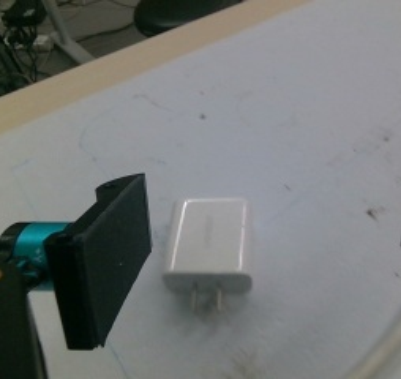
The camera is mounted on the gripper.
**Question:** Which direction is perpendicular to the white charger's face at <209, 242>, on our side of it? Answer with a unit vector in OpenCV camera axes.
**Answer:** (-0.13, -0.65, -0.75)

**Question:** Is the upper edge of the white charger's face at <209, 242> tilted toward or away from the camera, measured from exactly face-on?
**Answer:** away from the camera

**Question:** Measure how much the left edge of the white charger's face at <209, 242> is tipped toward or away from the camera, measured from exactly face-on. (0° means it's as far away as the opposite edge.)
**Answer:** away from the camera by 8 degrees

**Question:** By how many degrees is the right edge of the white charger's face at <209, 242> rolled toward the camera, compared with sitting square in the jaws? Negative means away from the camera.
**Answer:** 2

